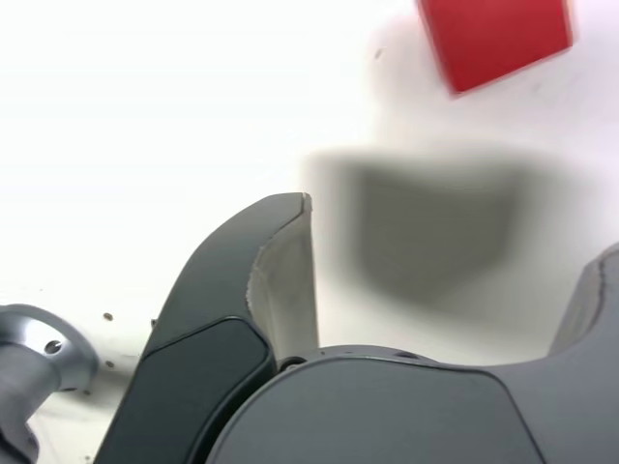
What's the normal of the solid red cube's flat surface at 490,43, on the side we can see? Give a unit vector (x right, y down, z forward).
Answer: [-0.19, 0.51, -0.84]
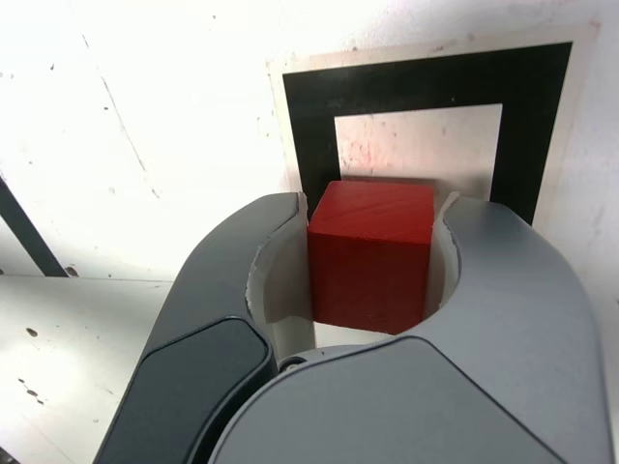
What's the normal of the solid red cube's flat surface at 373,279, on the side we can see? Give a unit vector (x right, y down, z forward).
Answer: [-0.26, 0.43, -0.86]
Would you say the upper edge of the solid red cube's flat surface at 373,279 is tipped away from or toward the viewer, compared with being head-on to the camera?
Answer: toward
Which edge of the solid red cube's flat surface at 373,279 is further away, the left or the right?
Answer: left
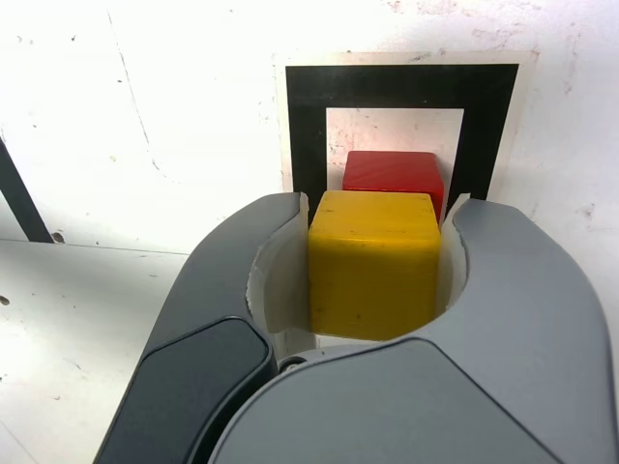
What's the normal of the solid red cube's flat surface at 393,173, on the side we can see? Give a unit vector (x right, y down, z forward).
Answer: [-0.04, -0.84, -0.53]
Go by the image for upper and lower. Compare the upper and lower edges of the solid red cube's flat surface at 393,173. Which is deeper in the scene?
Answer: upper
